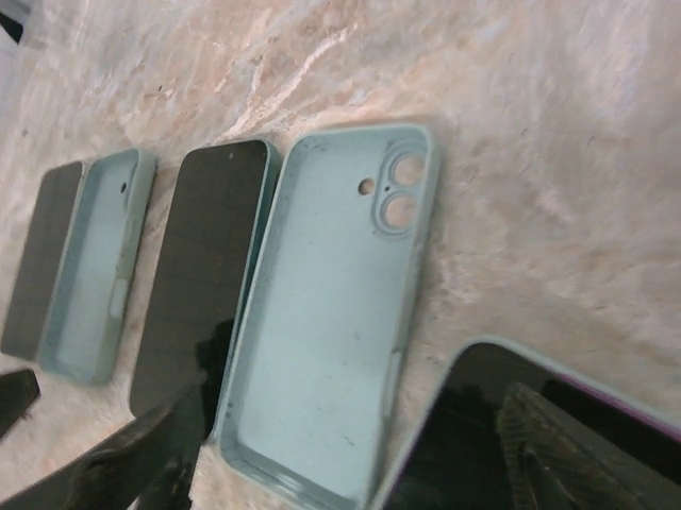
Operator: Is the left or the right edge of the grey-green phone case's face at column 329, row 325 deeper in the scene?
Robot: the left edge
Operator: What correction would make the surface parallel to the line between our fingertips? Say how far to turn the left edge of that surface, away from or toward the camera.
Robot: turn it 30 degrees toward the camera
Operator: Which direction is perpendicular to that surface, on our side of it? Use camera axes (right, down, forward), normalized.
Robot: [-0.52, -0.22, -0.82]
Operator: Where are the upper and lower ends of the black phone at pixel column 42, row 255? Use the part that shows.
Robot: column 66, row 158 and column 16, row 359
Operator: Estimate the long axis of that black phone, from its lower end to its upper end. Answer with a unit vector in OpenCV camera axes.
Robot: [0.10, -0.97, 0.20]
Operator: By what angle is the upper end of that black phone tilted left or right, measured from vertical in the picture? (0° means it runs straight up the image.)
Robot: 14 degrees right
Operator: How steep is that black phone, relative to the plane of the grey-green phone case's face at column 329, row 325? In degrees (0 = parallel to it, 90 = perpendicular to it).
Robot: 0 degrees
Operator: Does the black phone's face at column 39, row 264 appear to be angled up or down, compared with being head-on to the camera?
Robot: up
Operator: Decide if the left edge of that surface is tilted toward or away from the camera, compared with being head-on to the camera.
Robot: away from the camera
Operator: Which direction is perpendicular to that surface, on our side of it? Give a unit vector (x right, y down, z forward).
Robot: [-0.52, -0.22, -0.82]
